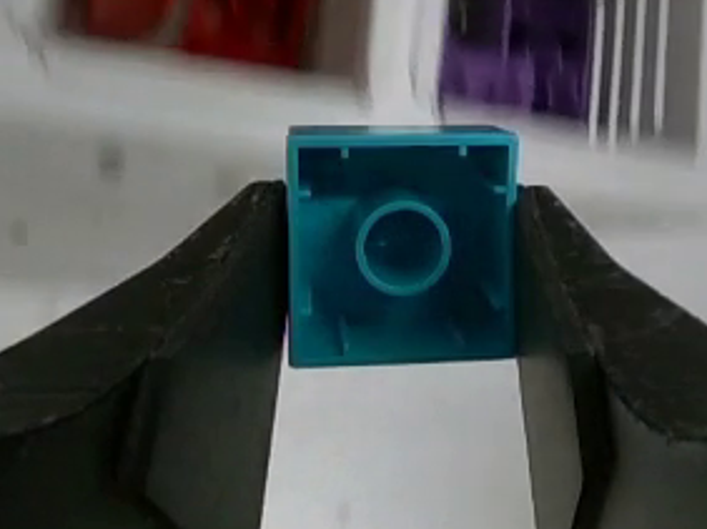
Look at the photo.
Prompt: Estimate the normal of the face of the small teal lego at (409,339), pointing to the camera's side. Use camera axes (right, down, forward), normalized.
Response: (0.04, 0.10, -0.99)

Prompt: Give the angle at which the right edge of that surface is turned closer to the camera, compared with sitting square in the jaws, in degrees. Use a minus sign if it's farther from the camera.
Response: -7

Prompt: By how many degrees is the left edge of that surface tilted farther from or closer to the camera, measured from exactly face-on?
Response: closer by 6°

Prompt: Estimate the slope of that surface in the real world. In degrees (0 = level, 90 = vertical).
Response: 15°

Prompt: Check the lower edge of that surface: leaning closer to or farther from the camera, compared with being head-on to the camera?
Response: farther

